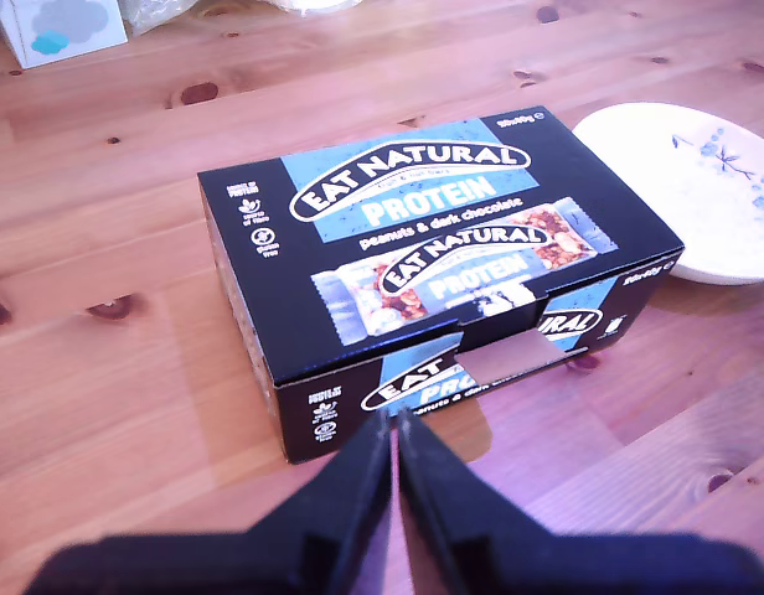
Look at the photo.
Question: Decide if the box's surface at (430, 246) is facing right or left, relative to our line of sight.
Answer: Right

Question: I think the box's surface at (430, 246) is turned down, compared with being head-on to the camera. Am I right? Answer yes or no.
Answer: No

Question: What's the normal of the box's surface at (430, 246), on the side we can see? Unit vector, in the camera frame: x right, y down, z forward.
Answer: [0.09, -0.60, -0.79]

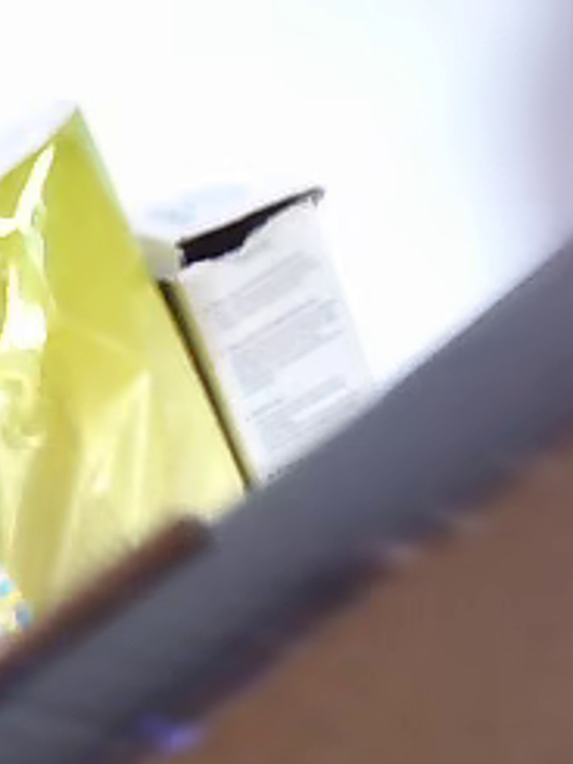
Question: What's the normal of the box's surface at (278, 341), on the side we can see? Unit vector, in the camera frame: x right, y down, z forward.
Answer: [0.58, 0.14, -0.80]

